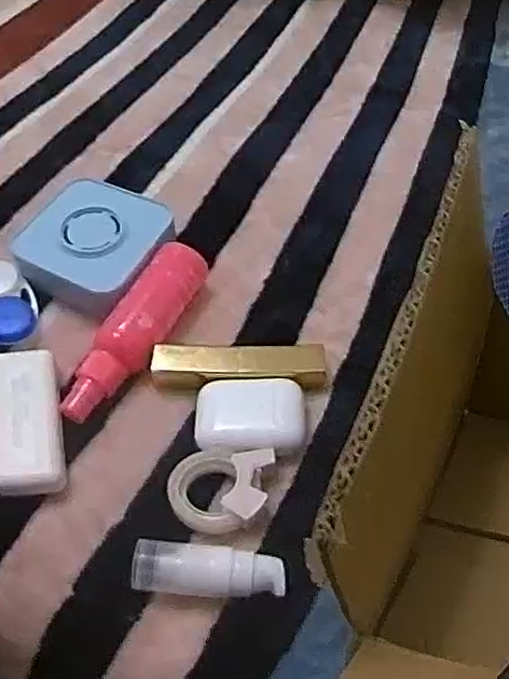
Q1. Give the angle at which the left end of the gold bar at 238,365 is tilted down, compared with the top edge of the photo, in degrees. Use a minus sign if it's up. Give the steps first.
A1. Ends: left 148,366; right 329,358
Result: 3

